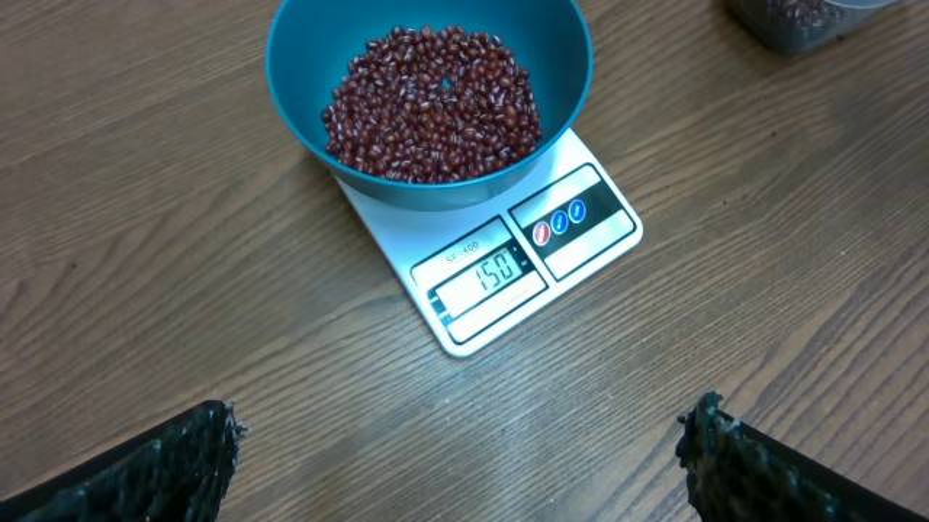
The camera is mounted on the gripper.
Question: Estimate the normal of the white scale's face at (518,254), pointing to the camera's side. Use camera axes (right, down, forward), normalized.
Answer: x=0.08, y=-0.25, z=-0.97

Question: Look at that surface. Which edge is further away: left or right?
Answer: right

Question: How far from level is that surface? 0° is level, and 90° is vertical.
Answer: 7°

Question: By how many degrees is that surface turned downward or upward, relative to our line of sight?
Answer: up by 15°

